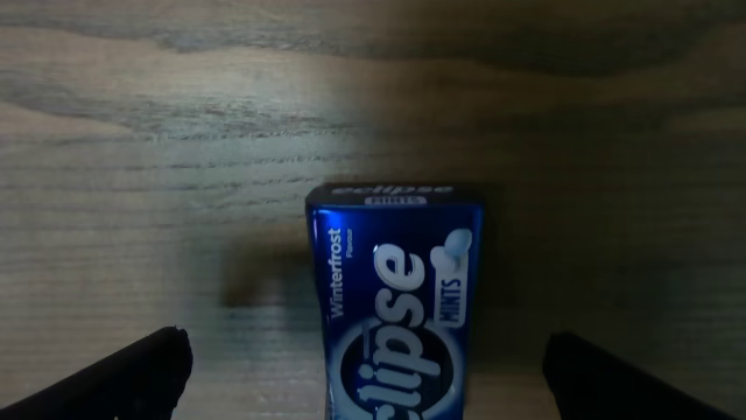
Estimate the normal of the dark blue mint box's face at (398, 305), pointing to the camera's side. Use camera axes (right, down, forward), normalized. (0.00, 0.24, -0.97)
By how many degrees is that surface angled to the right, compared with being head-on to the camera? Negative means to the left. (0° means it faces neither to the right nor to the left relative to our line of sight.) 4
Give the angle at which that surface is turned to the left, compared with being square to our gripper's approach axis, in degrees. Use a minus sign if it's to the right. 0
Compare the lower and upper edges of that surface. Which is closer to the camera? Upper.
